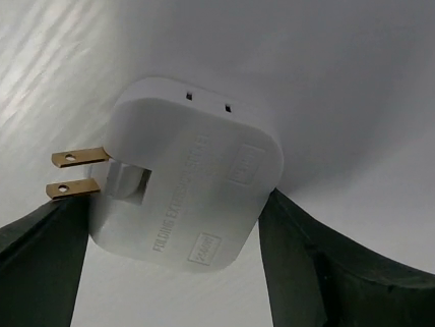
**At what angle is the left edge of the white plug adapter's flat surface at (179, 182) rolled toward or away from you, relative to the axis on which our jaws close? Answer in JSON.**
{"direction": "toward", "degrees": 2}

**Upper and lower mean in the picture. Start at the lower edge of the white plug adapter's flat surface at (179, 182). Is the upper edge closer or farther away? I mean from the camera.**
closer

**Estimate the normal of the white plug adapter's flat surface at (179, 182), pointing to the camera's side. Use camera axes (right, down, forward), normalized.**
(0.09, 0.49, -0.86)

